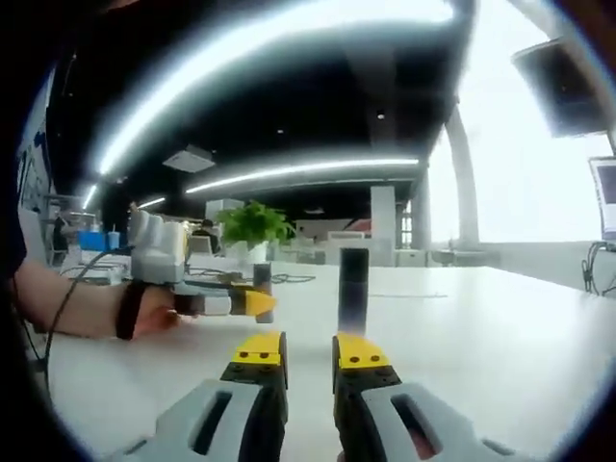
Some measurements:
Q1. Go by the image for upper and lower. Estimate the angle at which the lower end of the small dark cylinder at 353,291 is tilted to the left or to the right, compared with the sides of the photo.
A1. 3 deg to the left.

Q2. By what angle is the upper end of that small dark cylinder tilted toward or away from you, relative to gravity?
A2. 2 deg away from me.

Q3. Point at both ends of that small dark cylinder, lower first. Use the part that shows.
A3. 350,334 and 355,248

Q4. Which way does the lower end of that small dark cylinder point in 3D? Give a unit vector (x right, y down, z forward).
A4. (-0.04, 0.99, -0.10)

